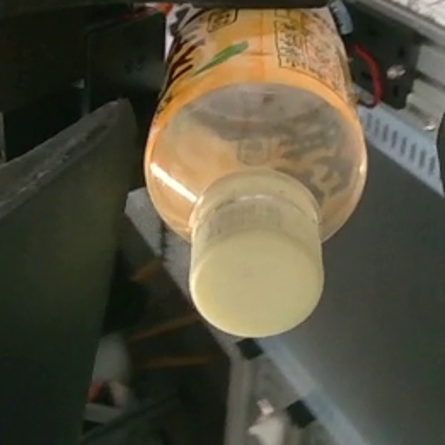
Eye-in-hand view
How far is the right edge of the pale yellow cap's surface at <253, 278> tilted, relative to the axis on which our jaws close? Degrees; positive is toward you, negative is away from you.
-3
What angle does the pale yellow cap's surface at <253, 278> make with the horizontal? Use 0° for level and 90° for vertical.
57 deg
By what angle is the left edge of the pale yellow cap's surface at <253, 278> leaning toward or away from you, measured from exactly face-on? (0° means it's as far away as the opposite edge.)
0 deg
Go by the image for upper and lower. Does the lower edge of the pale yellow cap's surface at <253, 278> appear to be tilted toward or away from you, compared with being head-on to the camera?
away
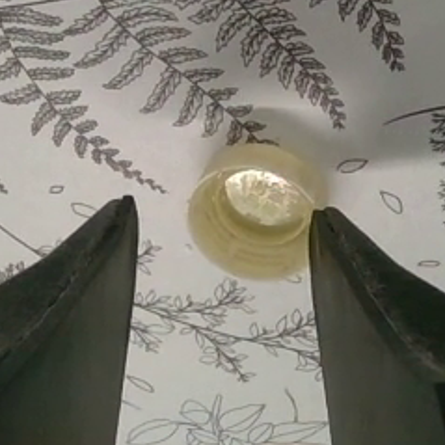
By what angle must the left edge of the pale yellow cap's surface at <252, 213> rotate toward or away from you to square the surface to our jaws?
turn it toward me by 17 deg
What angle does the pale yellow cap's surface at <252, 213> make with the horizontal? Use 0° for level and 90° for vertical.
8 deg
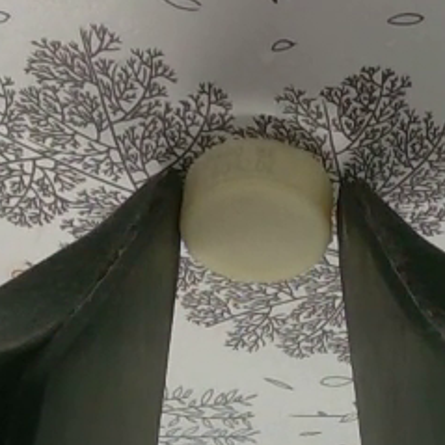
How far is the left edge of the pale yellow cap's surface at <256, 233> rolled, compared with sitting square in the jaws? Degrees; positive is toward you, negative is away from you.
-1
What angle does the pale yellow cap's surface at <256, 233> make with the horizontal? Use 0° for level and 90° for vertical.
4 deg
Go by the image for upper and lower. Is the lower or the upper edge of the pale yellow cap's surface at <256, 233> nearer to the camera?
upper
